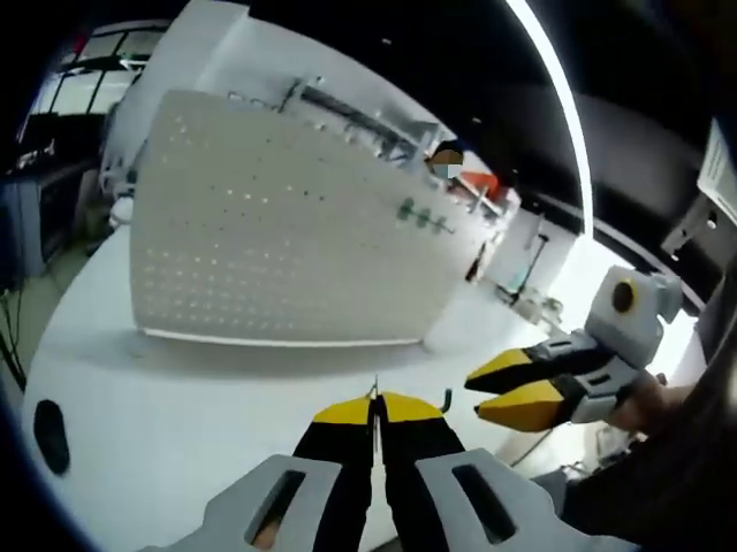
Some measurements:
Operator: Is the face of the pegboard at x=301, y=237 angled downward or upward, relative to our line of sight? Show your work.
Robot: Normal (right, down, forward): x=0.48, y=0.49, z=-0.73
Result: Down.
